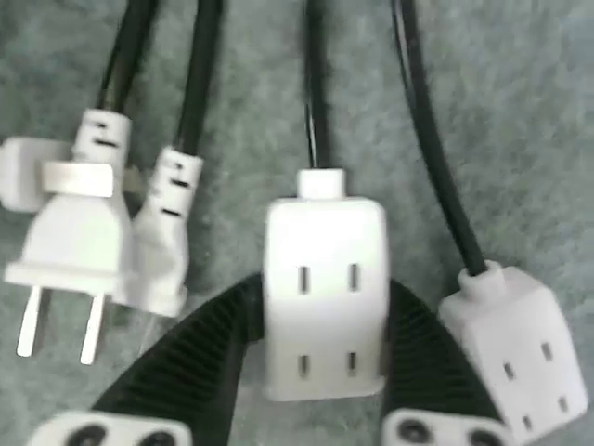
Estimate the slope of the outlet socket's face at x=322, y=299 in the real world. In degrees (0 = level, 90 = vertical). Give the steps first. Normal (right, down, forward): (0.06, 0.14, -0.99)
Up: (0.16, 0.27, -0.95)
Result: 10°
